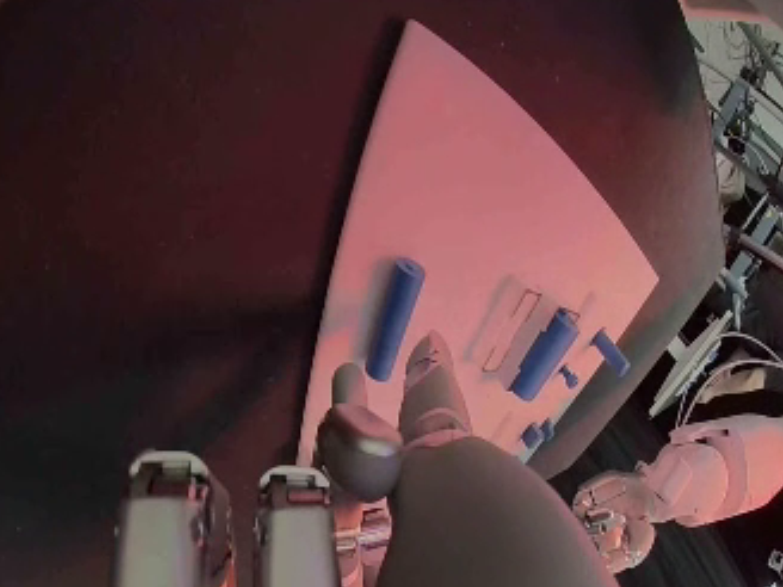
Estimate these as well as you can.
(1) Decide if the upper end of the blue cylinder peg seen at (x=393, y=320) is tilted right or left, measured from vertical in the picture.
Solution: right
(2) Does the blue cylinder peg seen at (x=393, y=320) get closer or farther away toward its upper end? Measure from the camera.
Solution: closer
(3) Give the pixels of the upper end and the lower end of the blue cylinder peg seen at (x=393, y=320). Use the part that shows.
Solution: (x=412, y=261) and (x=375, y=379)
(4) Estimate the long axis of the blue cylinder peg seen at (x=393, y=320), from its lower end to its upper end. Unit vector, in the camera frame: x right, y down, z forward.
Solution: (0.33, -0.86, -0.40)
